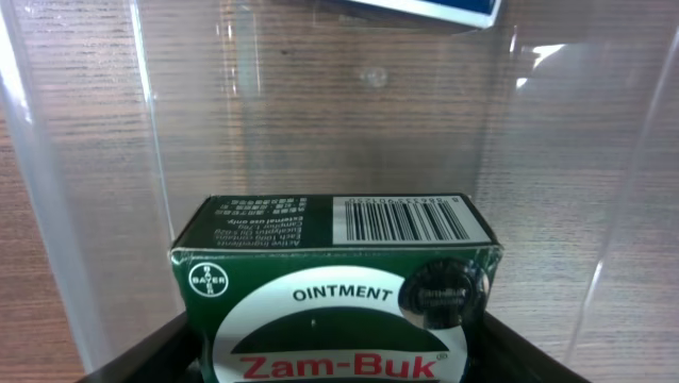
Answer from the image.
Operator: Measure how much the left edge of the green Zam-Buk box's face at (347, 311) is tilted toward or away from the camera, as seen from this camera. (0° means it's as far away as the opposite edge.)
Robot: 2 deg toward the camera
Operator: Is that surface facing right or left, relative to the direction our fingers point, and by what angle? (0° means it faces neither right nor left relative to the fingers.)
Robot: 0 deg
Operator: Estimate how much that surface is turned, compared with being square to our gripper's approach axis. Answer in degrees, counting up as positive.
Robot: 5
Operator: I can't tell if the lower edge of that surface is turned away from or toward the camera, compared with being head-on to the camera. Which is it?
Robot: away from the camera
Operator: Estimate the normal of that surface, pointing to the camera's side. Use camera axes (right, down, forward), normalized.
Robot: (0.01, 0.36, -0.93)
